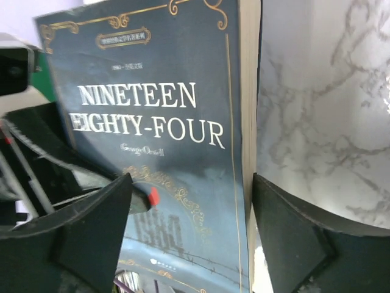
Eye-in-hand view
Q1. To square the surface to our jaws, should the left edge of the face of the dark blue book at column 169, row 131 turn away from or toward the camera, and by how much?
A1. turn it toward the camera by 28°

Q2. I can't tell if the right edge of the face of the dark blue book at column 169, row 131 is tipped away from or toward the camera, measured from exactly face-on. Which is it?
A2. toward the camera

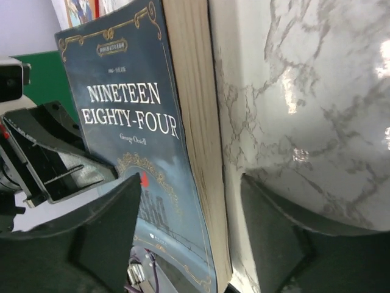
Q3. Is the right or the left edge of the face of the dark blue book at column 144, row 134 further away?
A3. the left edge

